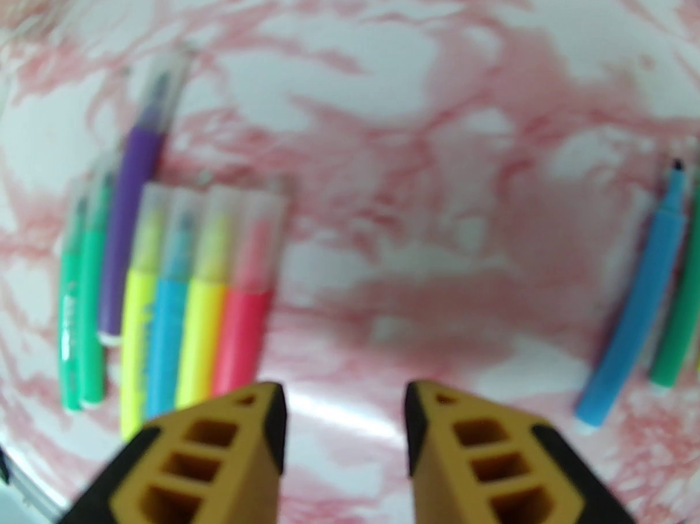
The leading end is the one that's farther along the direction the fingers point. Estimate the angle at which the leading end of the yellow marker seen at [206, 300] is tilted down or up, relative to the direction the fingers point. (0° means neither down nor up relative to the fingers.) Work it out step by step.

Ends: upper [227, 187]; lower [193, 411]
Axis, lower to upper (right, down, forward): (0.21, -0.98, -0.07)
Fingers: (-0.01, -0.57, 0.82)
Result: 60 degrees up

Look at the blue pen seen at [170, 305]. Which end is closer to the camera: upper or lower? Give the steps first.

Ends: lower [159, 419]; upper [191, 190]
Axis, upper to lower (right, down, forward): (-0.22, 0.97, 0.07)
Result: The upper end

